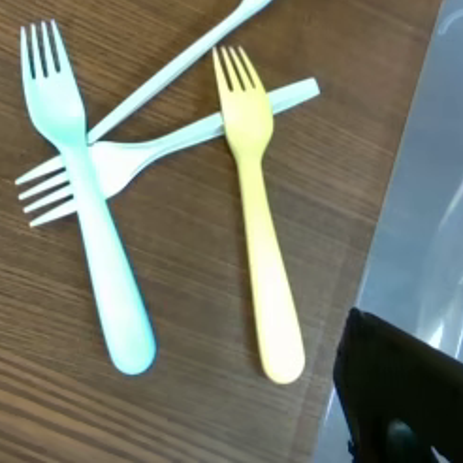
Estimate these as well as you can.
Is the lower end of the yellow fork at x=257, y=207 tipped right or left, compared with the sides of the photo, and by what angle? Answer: Right by 8°
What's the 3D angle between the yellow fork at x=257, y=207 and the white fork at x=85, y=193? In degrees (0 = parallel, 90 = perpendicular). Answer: 12°
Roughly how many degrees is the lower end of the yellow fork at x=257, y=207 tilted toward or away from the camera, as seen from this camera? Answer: Away from the camera by 5°
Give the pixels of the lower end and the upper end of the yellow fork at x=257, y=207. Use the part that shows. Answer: x=280, y=383 and x=235, y=44
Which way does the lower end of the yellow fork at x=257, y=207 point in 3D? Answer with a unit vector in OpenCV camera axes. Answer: (0.10, 0.99, 0.11)
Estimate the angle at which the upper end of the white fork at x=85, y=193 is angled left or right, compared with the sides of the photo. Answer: Left by 18°
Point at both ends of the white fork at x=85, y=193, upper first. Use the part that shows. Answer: x=30, y=26 and x=143, y=371
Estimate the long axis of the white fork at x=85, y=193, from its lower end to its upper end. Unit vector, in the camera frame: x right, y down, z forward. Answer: (-0.30, -0.94, -0.17)
